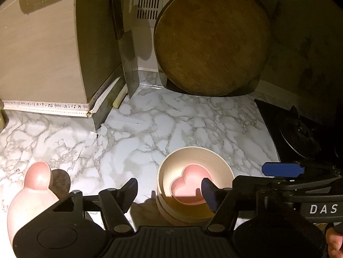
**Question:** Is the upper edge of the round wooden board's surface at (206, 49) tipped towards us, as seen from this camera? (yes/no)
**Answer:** Yes.

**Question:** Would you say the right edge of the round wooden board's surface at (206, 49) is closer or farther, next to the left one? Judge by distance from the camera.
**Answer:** Farther.

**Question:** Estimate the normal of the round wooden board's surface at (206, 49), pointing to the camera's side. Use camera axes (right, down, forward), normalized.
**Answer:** [0.17, 0.74, -0.65]

